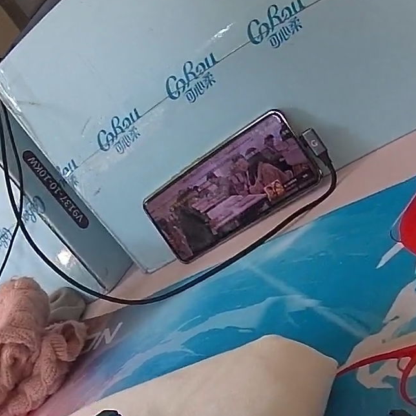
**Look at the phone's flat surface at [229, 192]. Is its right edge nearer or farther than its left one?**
nearer

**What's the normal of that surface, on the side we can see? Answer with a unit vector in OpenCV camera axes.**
[-0.33, 0.24, -0.91]

